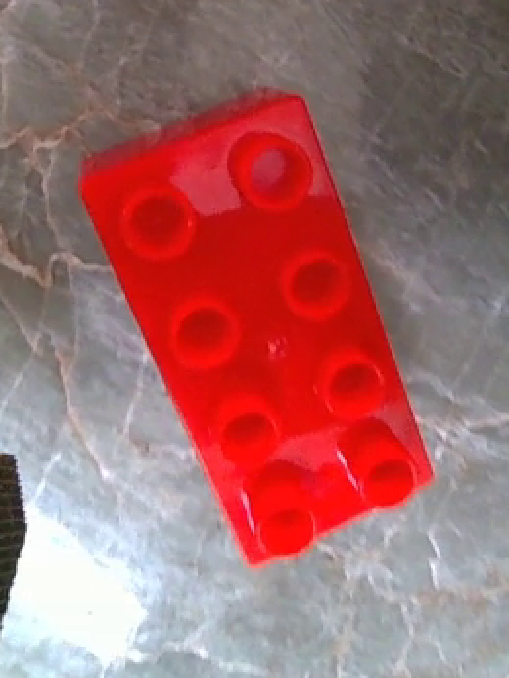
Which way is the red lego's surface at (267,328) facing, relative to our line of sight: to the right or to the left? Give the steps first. Normal (right, down, forward): [0.18, 0.36, -0.91]
Result: To the right.
